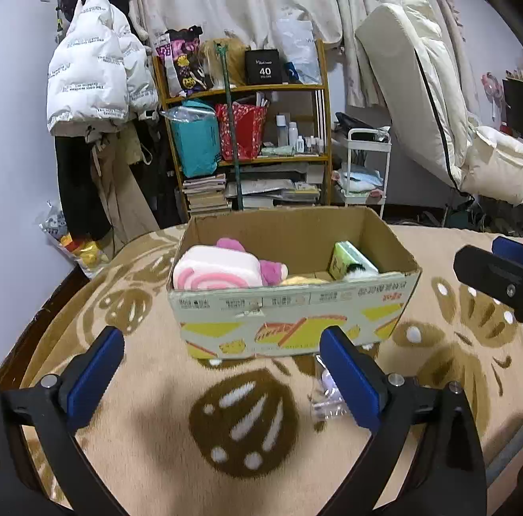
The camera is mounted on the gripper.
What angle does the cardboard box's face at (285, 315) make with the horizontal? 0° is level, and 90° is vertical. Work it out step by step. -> Normal (right, down, forward): [0.08, 0.61, -0.79]
Up: [-0.02, -0.79, -0.62]
Result: 90 deg
